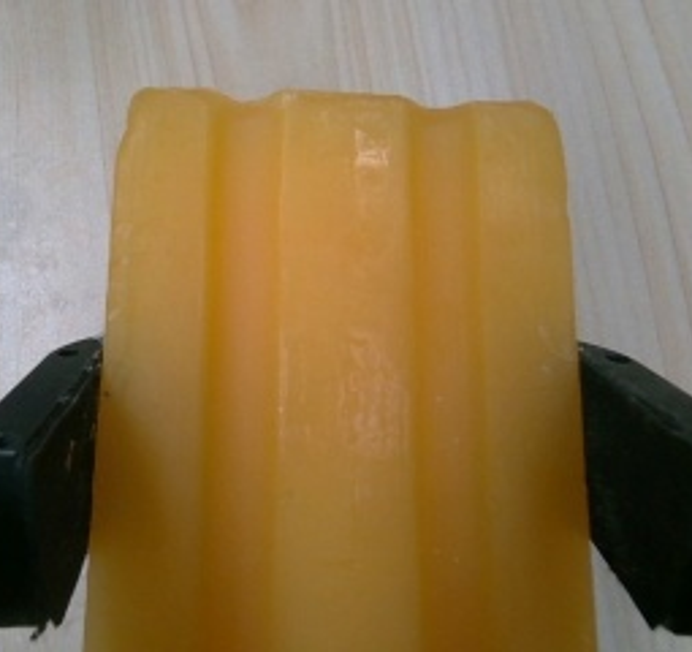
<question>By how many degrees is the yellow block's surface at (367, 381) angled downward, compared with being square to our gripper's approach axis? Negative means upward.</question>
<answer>-26</answer>
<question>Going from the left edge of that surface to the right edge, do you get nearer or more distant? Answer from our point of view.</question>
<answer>More distant.</answer>
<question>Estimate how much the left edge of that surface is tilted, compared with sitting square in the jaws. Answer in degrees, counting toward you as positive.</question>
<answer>0</answer>
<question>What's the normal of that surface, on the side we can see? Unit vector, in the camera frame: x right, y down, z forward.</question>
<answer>(0.14, -0.16, -0.98)</answer>
